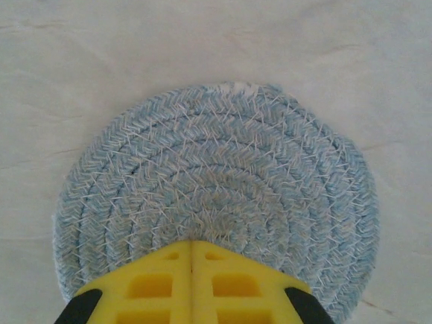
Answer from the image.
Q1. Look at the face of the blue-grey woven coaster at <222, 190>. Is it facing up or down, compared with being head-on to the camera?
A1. down

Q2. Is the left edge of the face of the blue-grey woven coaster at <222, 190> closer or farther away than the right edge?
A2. closer

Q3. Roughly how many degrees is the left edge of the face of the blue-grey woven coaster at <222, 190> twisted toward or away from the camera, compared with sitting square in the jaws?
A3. 5° toward the camera

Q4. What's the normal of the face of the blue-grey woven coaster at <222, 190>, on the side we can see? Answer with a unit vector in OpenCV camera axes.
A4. [0.17, 0.15, -0.97]

